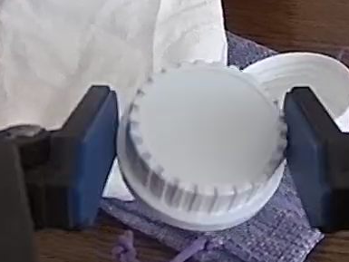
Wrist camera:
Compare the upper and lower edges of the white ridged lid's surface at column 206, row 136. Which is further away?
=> Upper
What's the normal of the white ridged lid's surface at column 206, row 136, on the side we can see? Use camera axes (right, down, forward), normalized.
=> (-0.01, -0.54, -0.84)
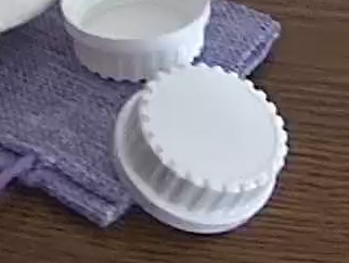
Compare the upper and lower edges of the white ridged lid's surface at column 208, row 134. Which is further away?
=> Upper
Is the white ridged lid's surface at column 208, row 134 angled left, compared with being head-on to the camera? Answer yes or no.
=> No
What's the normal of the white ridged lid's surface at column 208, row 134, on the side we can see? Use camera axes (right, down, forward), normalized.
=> (0.38, -0.49, -0.79)
